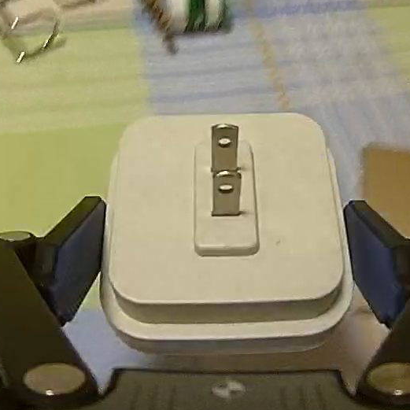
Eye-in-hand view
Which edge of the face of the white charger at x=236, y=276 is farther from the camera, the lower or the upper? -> upper
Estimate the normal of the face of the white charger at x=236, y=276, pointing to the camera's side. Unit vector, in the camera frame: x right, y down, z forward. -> [-0.01, -0.49, -0.87]
